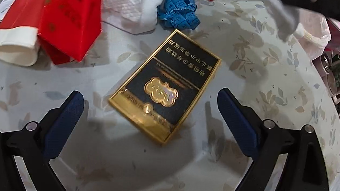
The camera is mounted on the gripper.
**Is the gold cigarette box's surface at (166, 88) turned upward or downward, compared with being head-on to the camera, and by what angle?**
Up by 19°.

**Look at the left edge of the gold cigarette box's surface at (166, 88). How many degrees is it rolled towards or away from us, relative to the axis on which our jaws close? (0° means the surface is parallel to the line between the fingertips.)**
Towards by 4°.

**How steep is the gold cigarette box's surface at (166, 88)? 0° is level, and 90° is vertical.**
1°.

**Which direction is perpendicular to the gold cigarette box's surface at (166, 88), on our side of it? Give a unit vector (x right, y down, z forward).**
(0.20, -0.29, -0.94)

